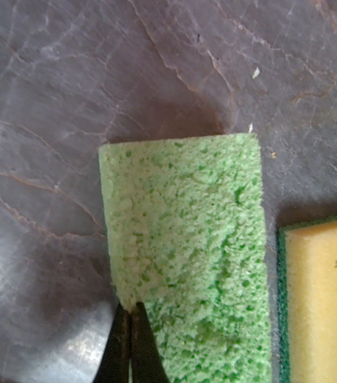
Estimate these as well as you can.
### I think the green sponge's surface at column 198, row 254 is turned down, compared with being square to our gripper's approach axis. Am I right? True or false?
false

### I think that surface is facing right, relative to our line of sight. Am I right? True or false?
true

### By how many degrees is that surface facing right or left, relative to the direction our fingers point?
9° right

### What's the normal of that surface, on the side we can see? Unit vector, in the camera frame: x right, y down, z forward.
(0.33, 0.04, -0.94)

